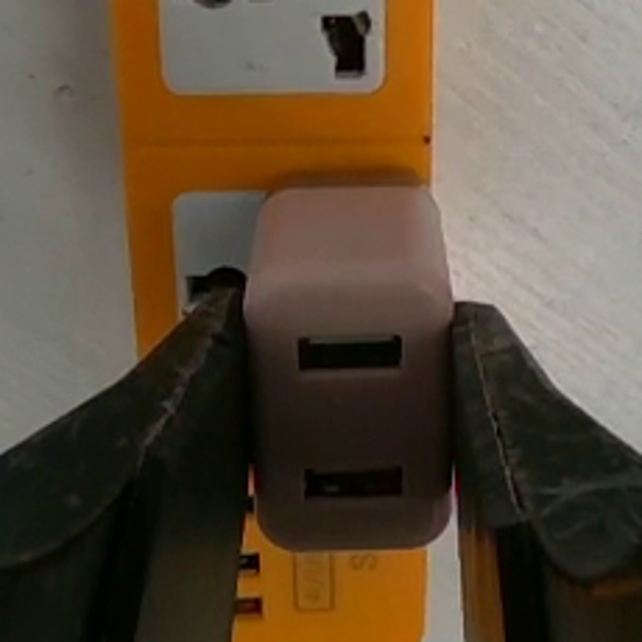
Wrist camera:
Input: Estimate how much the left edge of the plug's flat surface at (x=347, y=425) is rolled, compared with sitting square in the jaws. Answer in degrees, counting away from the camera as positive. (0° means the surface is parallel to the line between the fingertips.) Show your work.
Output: Normal (right, down, forward): [-0.05, 0.40, -0.92]
Line between the fingertips: [1.00, 0.01, -0.08]
Result: -1
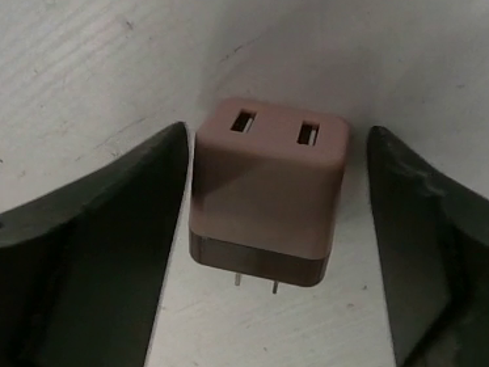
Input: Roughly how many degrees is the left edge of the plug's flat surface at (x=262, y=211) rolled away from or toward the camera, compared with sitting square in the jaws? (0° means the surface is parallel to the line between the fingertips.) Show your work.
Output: Normal (right, down, forward): [-0.25, 0.56, -0.79]
Line between the fingertips: [0.99, 0.02, -0.10]
Result: 9° away
